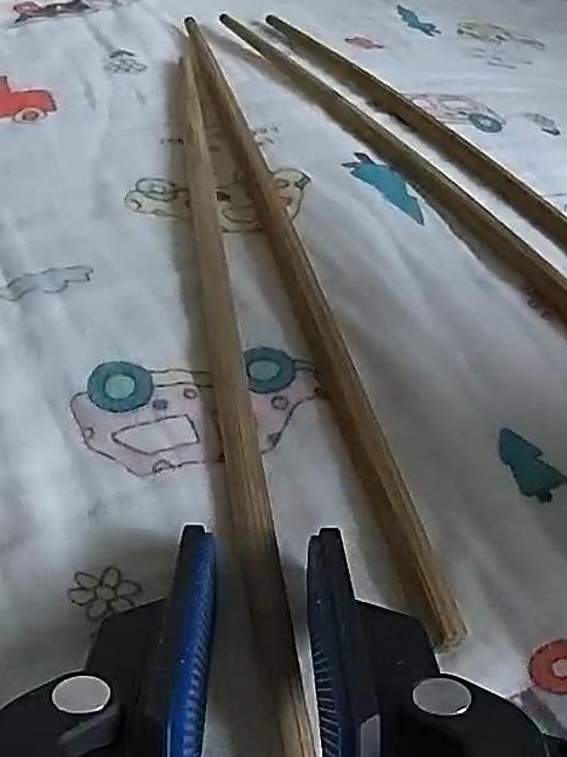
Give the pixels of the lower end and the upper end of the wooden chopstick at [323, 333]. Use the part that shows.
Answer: [447, 650] and [189, 19]
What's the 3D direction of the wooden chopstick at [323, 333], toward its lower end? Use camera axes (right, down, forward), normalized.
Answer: x=0.27, y=0.78, z=-0.57
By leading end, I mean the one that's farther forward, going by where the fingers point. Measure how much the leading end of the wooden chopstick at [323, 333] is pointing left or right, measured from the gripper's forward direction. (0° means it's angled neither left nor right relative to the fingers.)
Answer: left by 18 degrees
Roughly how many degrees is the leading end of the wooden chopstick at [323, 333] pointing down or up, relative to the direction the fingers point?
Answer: up by 37 degrees
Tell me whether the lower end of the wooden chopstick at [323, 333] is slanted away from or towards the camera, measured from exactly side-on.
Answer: towards
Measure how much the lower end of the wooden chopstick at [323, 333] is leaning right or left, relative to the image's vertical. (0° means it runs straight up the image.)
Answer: right by 22 degrees
